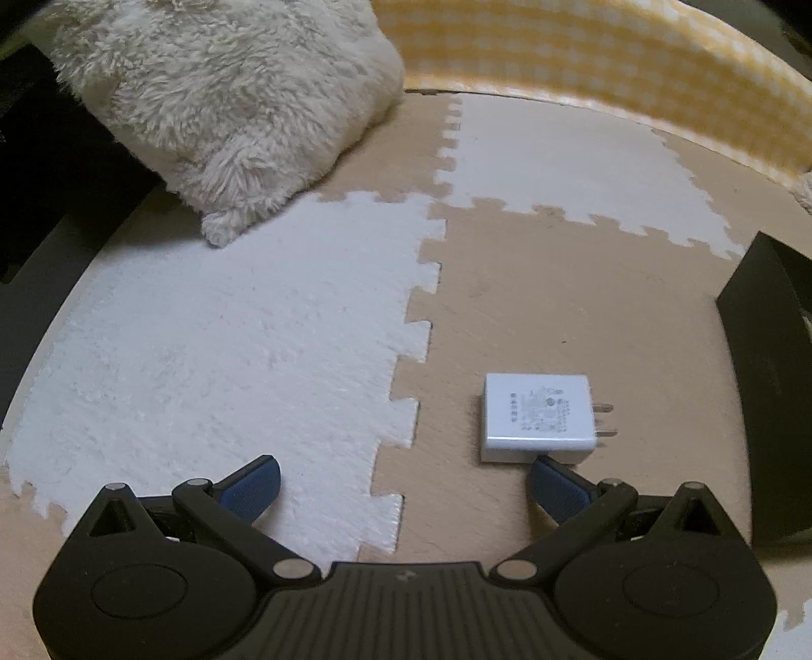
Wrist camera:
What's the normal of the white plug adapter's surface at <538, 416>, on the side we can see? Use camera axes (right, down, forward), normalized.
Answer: [-0.10, -0.60, -0.79]
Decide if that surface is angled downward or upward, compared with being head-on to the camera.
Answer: Up.
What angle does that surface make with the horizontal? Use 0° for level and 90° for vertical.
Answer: 3 degrees.
